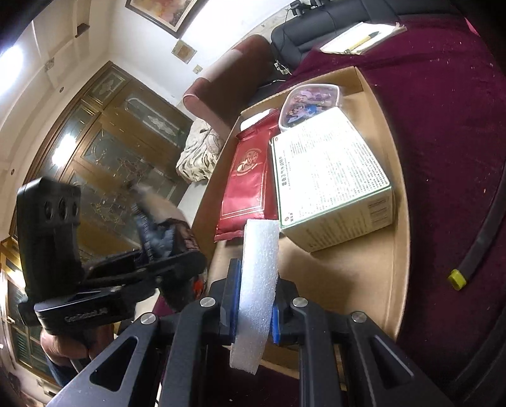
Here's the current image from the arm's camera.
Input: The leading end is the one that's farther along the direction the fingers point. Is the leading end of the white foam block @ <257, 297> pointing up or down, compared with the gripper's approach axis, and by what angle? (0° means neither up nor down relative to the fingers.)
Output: 66° up
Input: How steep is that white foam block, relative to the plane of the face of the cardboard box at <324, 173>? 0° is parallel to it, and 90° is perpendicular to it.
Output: 18°
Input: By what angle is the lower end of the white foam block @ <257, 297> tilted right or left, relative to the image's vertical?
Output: 6° left
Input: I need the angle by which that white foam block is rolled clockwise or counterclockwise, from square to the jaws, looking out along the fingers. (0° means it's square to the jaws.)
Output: 6° clockwise
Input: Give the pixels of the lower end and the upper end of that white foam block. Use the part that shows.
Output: <247, 373> and <265, 219>
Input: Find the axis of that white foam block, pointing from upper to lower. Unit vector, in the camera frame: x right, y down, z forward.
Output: [-0.10, 0.97, -0.22]
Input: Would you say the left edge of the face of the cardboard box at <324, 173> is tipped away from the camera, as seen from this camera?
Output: Yep
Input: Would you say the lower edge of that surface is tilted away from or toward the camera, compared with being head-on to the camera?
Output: Toward the camera
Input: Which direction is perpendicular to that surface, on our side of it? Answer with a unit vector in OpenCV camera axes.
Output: [-0.59, -0.51, -0.63]
